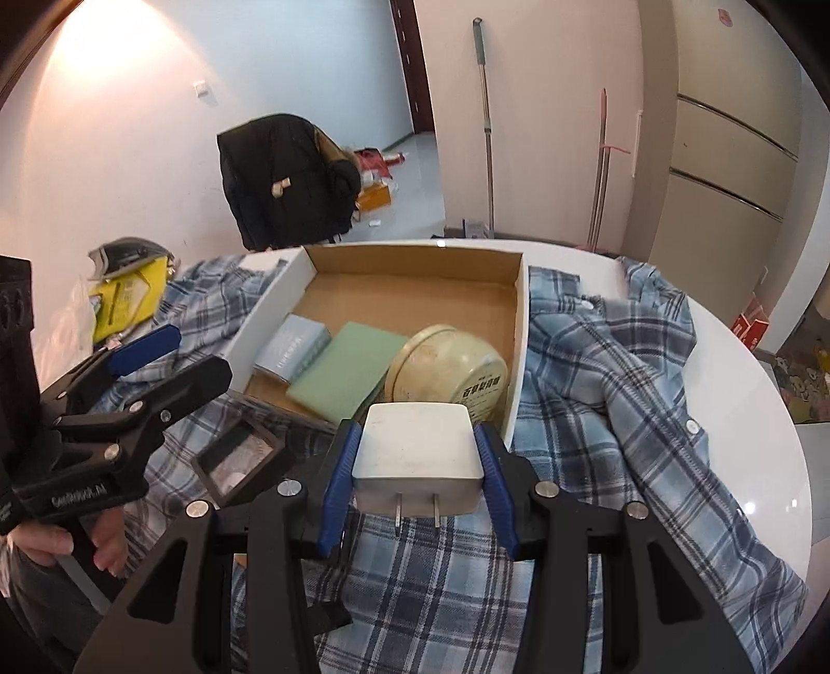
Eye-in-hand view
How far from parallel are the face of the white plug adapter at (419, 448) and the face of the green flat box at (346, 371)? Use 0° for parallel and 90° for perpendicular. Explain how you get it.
Normal (right, down, forward): (-0.01, -0.91, -0.42)
Other normal: (-0.15, -0.70, -0.70)
Result: 21 deg

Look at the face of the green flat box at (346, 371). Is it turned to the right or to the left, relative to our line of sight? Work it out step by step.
Normal (right, down, forward): (-0.15, -0.70, -0.70)
Result: to the left

